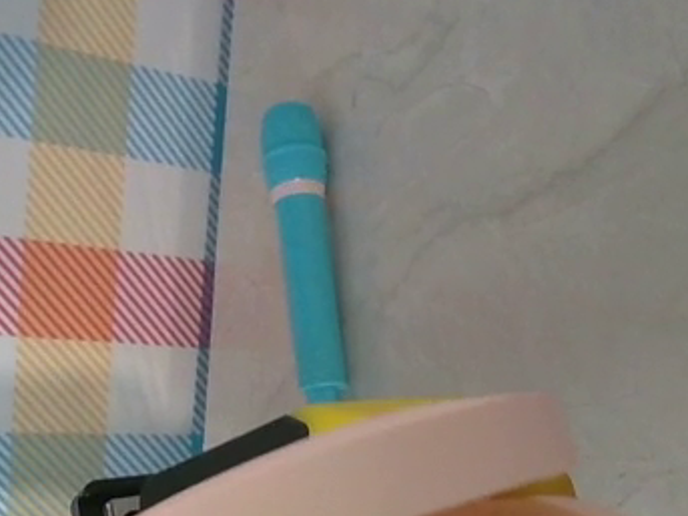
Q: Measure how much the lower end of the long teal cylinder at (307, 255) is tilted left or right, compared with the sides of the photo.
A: 9° right
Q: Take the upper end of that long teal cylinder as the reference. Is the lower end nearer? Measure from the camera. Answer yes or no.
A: yes
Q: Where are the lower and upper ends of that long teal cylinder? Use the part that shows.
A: (329, 401) and (283, 103)
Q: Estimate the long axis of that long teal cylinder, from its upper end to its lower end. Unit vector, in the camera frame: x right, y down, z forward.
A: [0.16, 0.93, -0.32]
